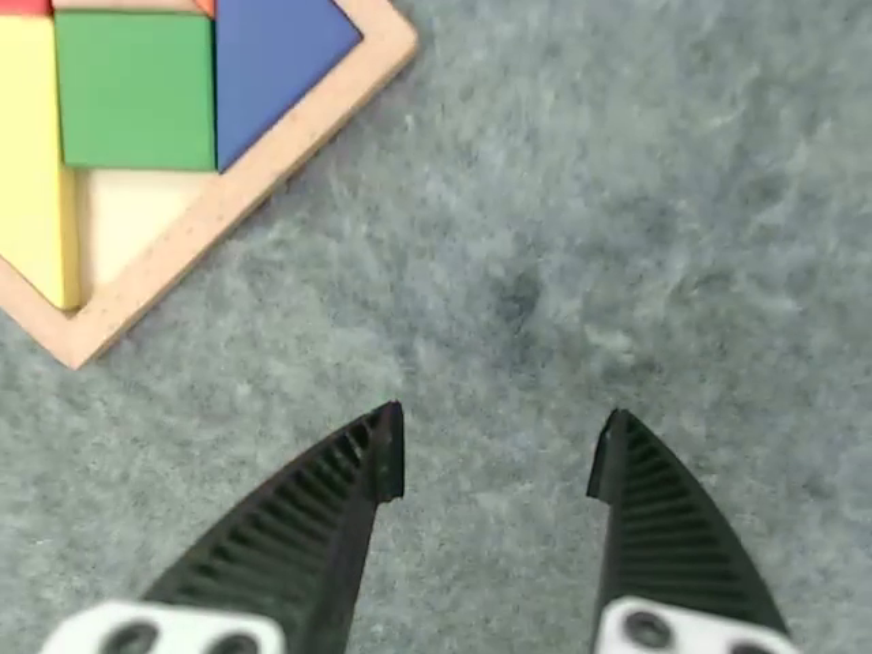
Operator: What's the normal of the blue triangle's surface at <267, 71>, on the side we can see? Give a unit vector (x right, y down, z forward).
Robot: x=0.05, y=0.13, z=-0.99
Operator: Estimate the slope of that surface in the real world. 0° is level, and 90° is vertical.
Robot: 2 degrees.
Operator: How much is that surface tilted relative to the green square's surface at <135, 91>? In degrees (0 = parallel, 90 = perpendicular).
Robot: 3 degrees.
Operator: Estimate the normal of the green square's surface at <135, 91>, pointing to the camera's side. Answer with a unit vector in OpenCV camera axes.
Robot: x=0.04, y=0.08, z=-1.00
